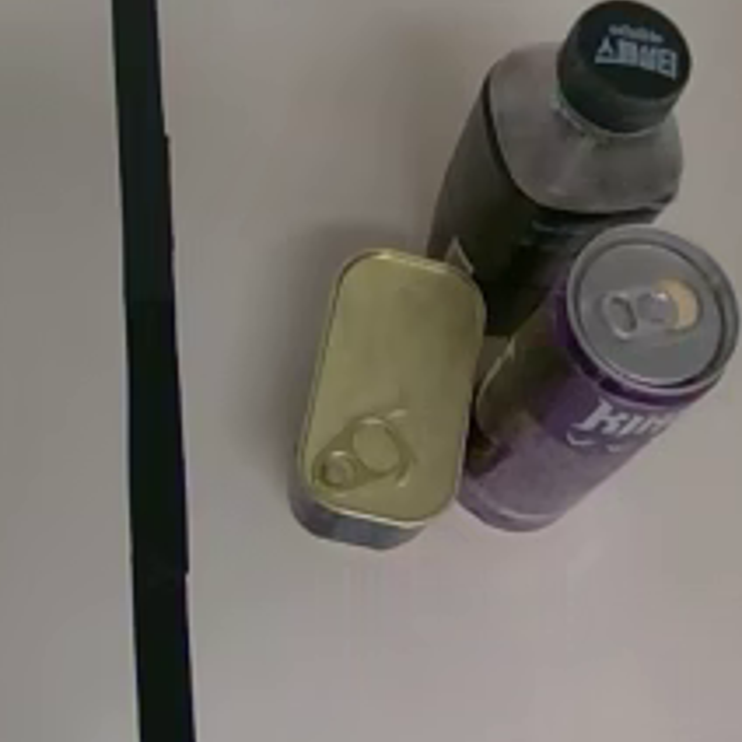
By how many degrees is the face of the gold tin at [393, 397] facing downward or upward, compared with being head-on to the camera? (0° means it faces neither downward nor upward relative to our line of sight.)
19 degrees upward

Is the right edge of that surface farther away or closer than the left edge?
farther away

